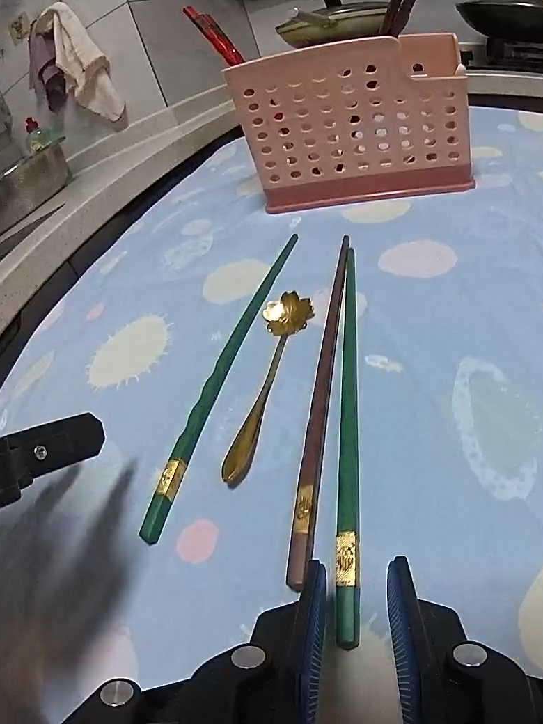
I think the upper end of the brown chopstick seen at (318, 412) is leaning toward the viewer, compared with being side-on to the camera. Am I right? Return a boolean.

false

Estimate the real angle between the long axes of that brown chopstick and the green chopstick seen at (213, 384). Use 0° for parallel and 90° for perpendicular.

7°

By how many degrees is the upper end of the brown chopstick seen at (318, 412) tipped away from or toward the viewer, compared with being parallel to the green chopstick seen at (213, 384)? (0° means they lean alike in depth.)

away from the viewer by 3°

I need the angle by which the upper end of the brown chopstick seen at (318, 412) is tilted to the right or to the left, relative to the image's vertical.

to the right by 8°

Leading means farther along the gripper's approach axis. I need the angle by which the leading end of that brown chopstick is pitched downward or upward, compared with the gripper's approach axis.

upward by 43°

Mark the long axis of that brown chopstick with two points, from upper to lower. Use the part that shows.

(346, 235) and (295, 590)

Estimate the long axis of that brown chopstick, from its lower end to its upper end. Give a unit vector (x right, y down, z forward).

(0.18, -0.69, 0.70)

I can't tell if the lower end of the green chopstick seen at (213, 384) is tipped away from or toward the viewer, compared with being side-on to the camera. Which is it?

toward the viewer

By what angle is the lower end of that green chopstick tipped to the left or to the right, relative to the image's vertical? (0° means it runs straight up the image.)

to the left by 26°

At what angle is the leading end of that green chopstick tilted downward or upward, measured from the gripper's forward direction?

upward by 44°

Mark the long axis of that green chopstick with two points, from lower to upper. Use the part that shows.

(145, 542) and (297, 234)

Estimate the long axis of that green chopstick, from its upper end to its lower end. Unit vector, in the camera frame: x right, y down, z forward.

(-0.29, 0.70, -0.65)

